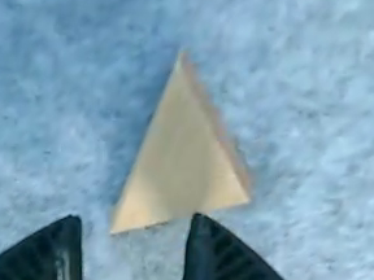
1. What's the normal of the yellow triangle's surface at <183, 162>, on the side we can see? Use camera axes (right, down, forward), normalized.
x=-0.20, y=0.58, z=-0.79
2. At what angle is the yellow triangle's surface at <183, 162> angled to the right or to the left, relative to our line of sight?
left by 15 degrees
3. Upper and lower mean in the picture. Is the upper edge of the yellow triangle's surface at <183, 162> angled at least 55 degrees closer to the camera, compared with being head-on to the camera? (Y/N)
N
